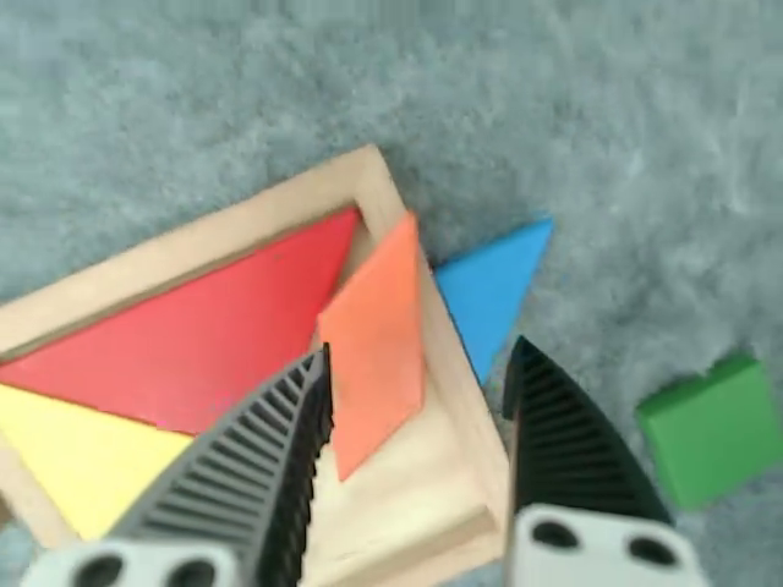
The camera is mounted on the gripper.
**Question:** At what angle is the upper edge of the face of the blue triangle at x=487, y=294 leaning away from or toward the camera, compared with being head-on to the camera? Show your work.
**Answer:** Normal (right, down, forward): x=0.04, y=0.36, z=-0.93
Result: 22° toward.

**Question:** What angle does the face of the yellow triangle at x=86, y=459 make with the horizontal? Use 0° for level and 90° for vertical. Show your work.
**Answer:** Normal (right, down, forward): x=0.08, y=0.32, z=-0.94
Up: x=0.09, y=0.34, z=-0.94
Result: 1°.

